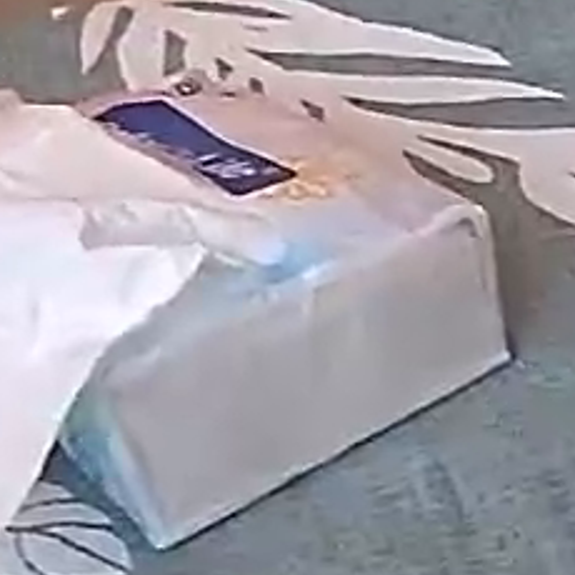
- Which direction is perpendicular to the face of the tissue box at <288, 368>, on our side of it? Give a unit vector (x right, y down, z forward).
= x=0.50, y=0.30, z=-0.81
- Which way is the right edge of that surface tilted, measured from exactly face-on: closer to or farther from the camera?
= Farther from the camera.
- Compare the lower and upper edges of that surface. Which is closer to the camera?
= The upper edge.
